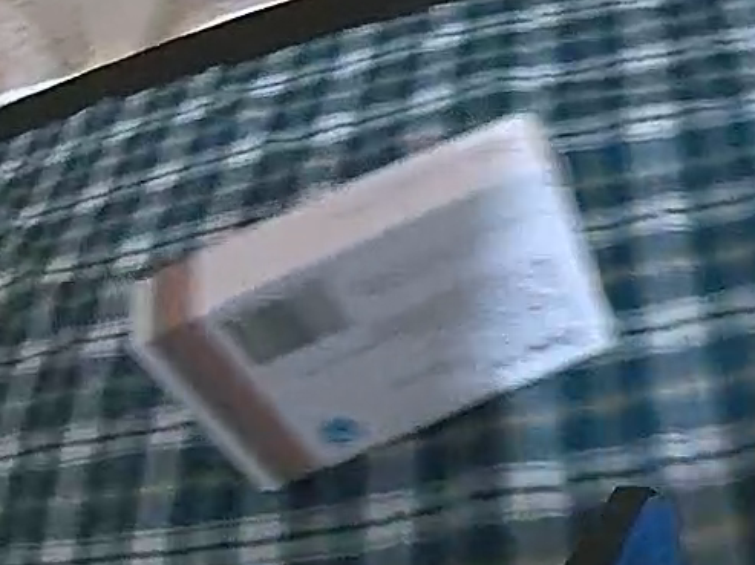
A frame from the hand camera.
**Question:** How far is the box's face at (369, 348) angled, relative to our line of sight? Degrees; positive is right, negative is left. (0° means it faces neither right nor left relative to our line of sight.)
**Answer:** 7

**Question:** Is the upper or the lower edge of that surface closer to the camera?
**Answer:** Upper.

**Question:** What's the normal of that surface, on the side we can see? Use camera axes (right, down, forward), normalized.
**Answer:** (0.07, 0.70, -0.71)

